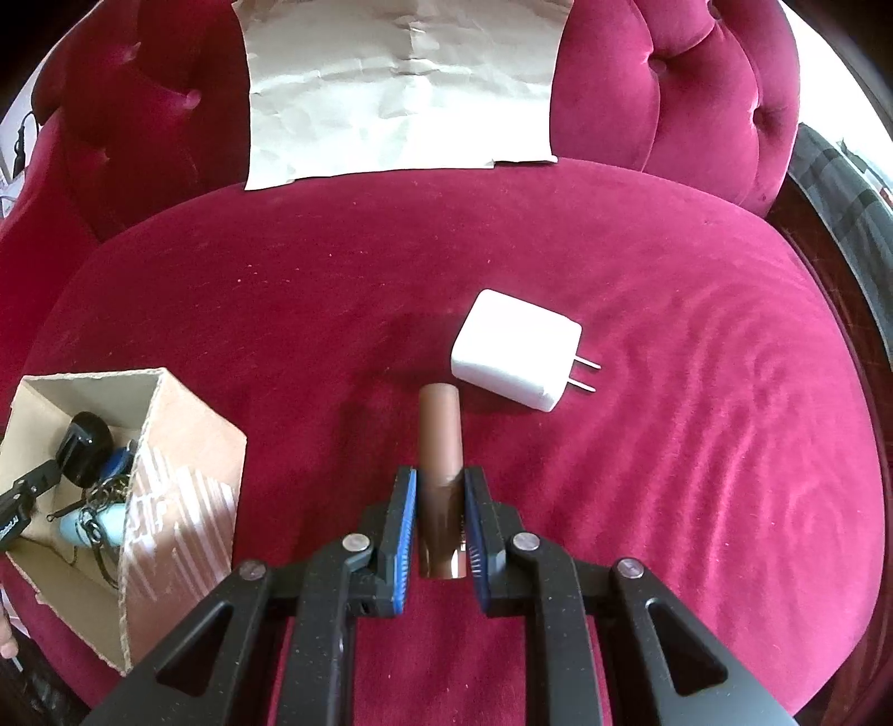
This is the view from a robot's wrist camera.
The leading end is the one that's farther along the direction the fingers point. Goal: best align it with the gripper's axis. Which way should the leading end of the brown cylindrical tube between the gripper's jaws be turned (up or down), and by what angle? turn it down by 48°
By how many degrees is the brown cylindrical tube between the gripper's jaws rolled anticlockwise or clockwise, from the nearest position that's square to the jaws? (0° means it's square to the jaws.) anticlockwise by 1°
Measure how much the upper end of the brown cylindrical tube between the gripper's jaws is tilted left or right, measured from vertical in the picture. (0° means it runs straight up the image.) left by 1°
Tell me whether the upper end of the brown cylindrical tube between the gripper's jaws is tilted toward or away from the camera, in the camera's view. away
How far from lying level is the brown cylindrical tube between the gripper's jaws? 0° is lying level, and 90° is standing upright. 2°
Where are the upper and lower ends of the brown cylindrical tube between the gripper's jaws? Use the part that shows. (438, 383) and (441, 579)
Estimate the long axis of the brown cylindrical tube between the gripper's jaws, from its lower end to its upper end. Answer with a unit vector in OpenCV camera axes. (-0.02, -0.85, 0.52)
